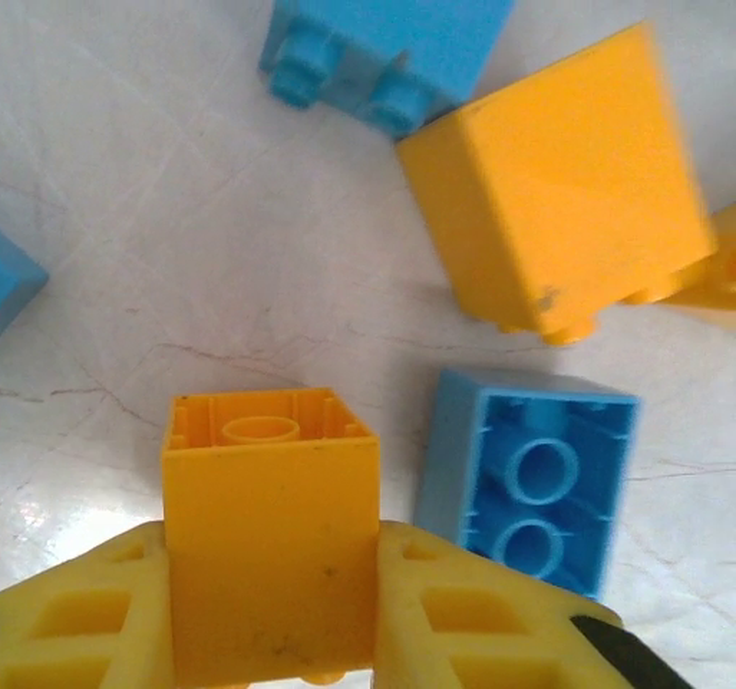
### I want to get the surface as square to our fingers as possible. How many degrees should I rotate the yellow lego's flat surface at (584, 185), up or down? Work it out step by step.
Normal (right, down, forward): [0.25, 0.16, -0.95]
Fingers: [-0.16, -0.44, 0.89]
Result: turn it 17 deg down

